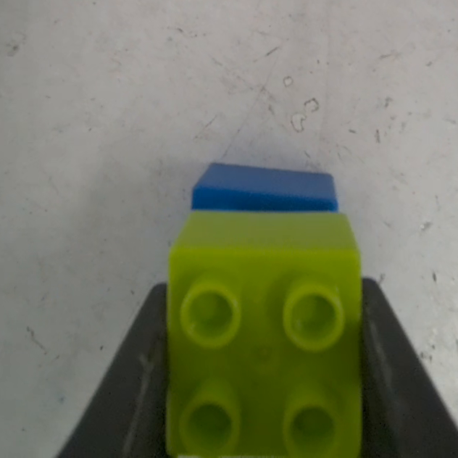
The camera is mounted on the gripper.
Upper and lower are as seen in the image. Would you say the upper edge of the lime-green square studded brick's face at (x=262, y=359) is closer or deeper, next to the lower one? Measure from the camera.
closer
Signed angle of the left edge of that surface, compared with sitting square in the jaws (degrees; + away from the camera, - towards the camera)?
-1
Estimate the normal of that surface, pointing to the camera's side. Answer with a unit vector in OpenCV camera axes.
(-0.04, 0.28, -0.96)
